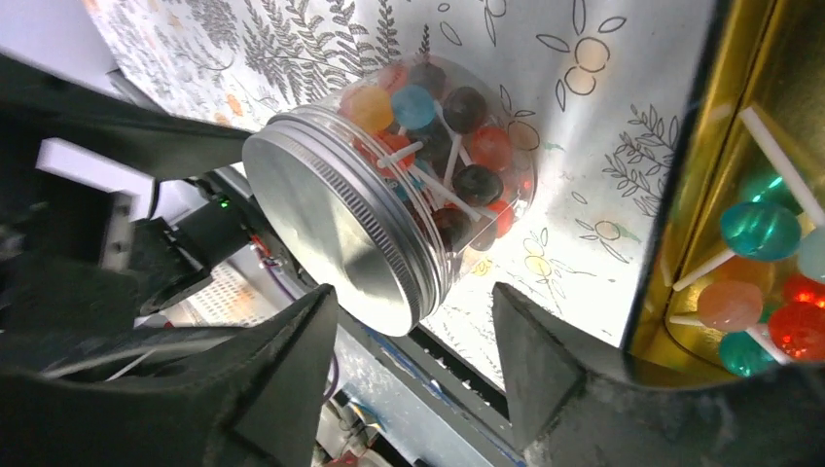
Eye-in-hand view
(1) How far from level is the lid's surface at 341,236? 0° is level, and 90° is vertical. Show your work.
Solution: Normal (right, down, forward): x=-0.66, y=0.57, z=-0.48
Up: x=-0.68, y=0.57, z=-0.46
Result: 1 degree.
